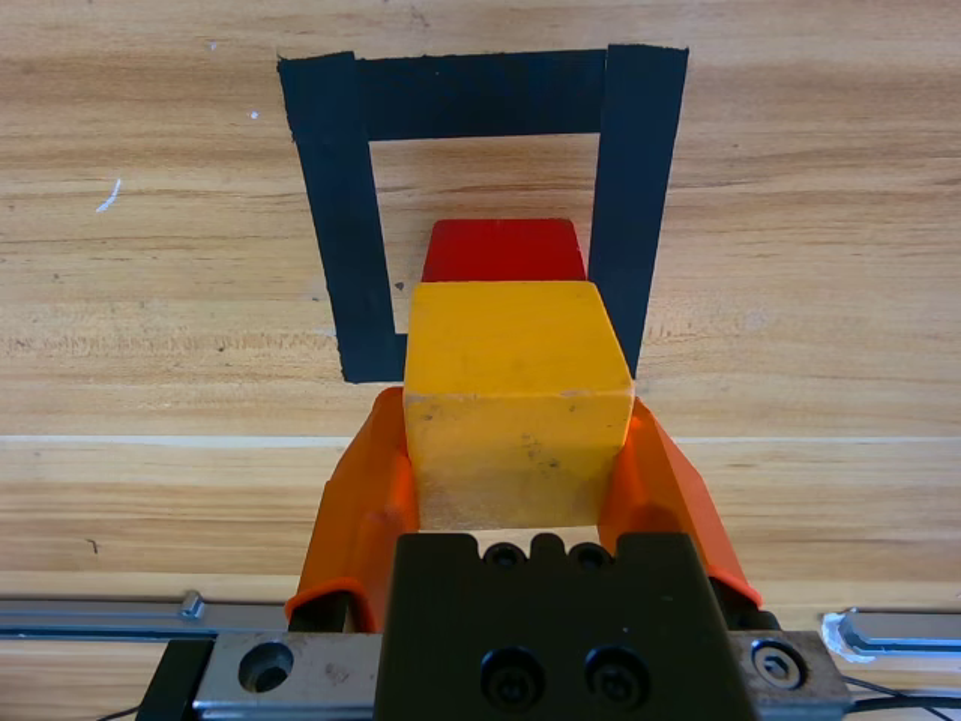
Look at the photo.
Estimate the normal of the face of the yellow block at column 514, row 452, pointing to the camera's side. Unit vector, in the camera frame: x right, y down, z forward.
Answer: x=0.06, y=0.59, z=-0.80
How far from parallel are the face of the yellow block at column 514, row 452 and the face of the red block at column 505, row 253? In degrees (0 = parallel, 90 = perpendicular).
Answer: 88°
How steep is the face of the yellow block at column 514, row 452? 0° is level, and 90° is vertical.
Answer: 5°
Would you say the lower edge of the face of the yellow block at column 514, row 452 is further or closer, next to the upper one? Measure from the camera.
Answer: further
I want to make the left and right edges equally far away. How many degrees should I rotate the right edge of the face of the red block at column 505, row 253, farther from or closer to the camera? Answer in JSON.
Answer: {"turn": "none", "degrees": 0}
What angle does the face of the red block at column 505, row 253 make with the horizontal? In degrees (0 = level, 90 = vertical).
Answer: 89°
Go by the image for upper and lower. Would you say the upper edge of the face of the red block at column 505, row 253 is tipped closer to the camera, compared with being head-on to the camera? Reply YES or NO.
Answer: NO
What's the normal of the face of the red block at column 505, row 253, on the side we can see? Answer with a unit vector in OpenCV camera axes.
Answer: x=-0.02, y=-0.82, z=-0.57
